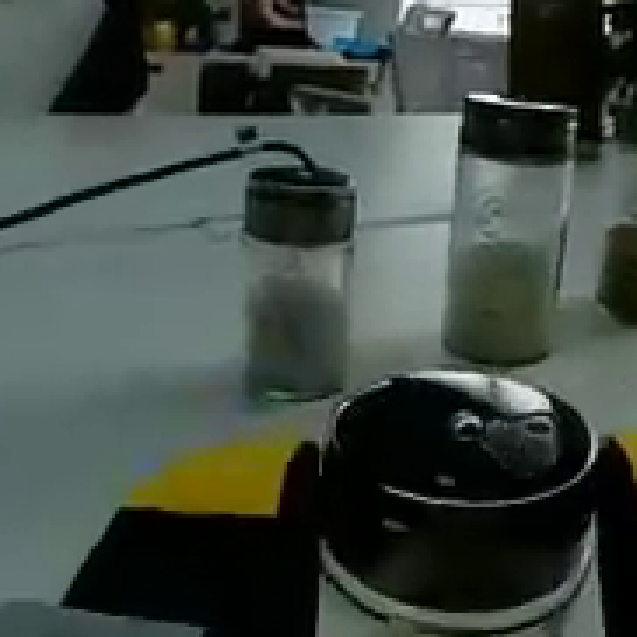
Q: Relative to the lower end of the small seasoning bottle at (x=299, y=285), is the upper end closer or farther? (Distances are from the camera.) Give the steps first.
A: Ends: upper (x=304, y=167); lower (x=297, y=402)
Axis, lower to upper (right, down, forward): (0.04, -0.93, -0.38)
Result: closer
